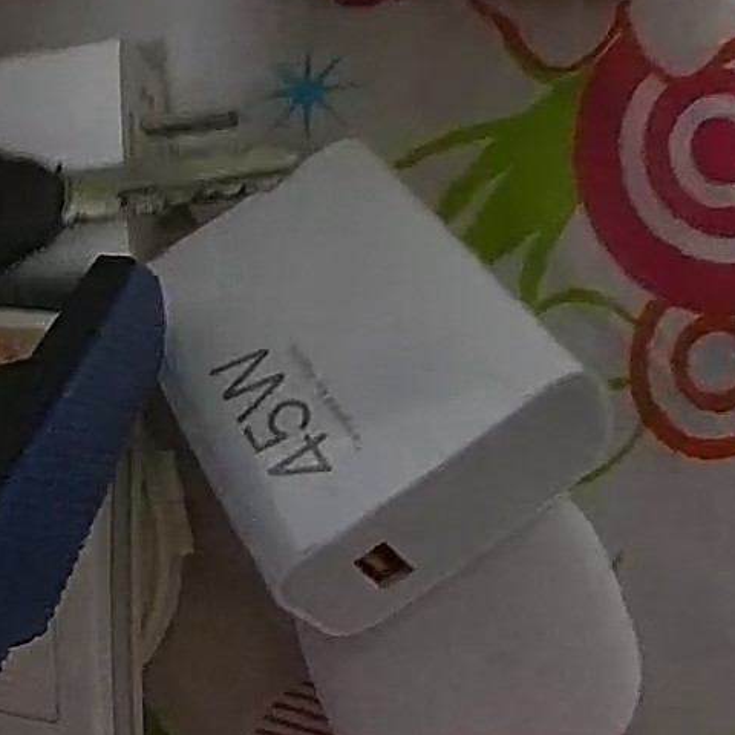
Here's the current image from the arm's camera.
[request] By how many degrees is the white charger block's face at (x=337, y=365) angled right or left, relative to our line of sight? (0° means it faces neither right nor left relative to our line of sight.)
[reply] left by 19 degrees
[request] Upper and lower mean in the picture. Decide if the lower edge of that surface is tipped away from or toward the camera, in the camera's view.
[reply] toward the camera
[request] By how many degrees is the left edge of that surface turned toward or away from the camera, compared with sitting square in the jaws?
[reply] away from the camera by 12 degrees
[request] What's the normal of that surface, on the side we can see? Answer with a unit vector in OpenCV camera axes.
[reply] (-0.27, -0.46, -0.85)
